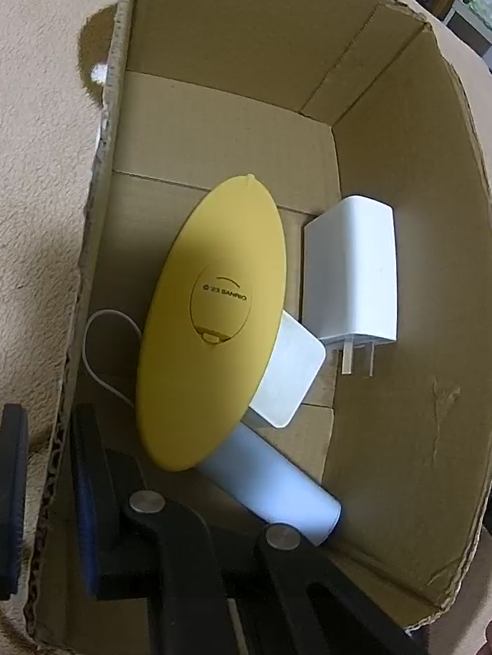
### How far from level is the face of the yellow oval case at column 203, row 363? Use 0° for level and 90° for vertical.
13 deg

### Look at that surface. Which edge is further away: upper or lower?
Upper

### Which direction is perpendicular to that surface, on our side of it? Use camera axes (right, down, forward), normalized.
[0.13, -0.28, -0.95]

